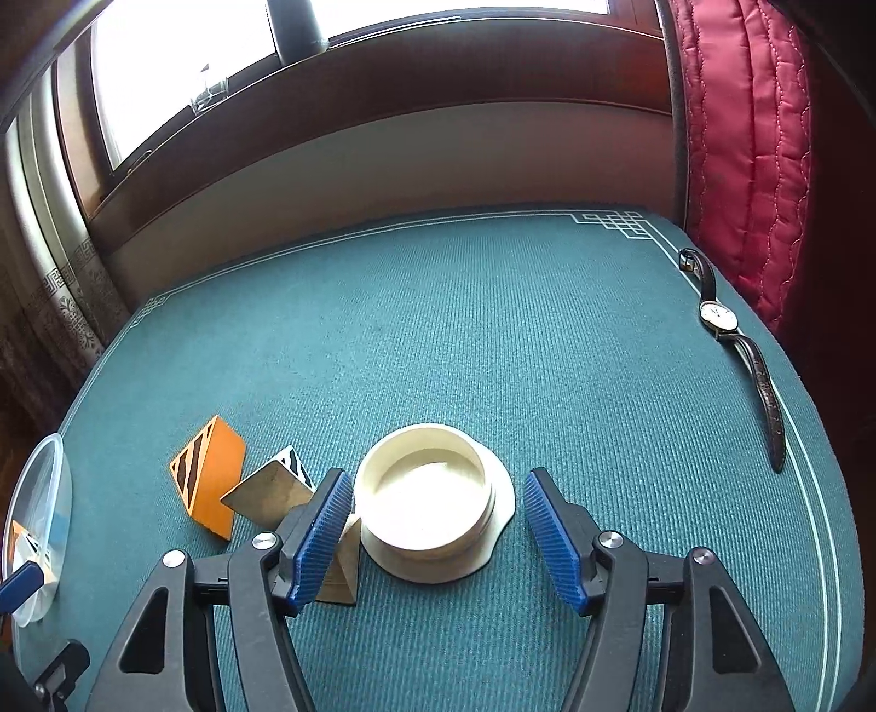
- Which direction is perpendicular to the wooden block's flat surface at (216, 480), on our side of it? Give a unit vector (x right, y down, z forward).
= (0.97, -0.22, -0.09)
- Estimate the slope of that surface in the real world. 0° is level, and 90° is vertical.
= 87°.
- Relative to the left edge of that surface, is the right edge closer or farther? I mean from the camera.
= Farther.
